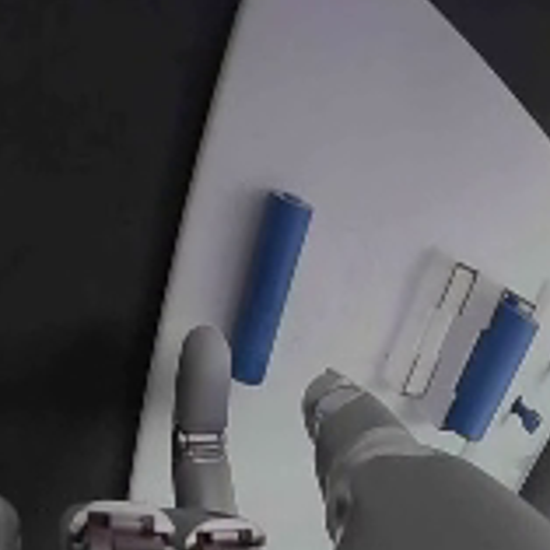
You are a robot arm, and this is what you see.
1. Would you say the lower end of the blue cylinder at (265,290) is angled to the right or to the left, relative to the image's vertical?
left
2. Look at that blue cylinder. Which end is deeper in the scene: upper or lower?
lower
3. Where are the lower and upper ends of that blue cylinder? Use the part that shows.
(240,382) and (292,197)
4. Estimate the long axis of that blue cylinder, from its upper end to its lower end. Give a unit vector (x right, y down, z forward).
x=-0.33, y=0.92, z=0.22
